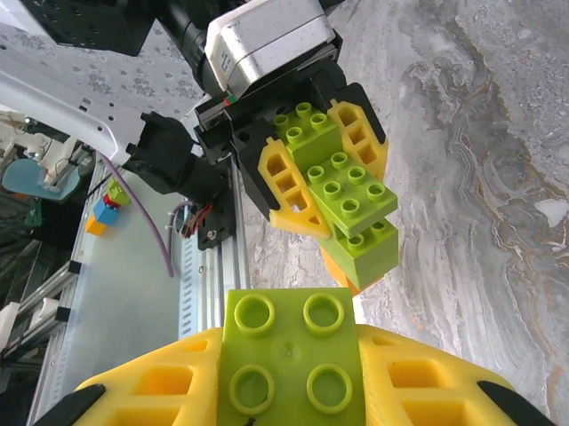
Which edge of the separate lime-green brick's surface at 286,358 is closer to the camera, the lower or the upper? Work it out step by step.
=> Normal (right, down, forward): [-0.06, -0.59, -0.80]
Result: lower
